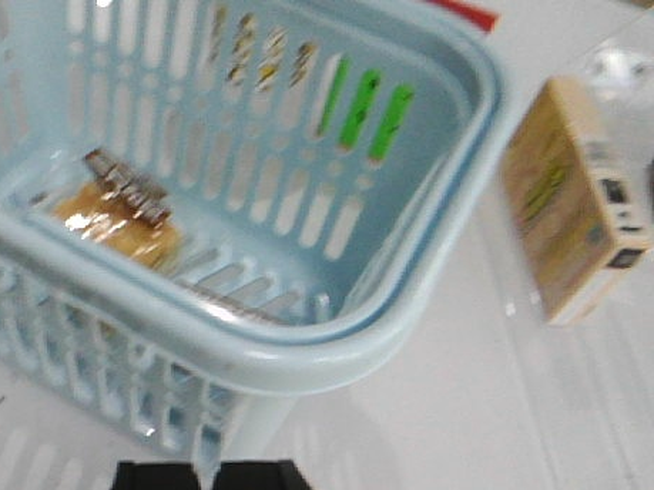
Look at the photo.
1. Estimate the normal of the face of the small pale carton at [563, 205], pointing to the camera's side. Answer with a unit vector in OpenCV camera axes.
[-0.95, -0.09, -0.29]
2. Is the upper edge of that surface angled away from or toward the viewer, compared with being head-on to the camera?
Away
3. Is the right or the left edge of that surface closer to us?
Right
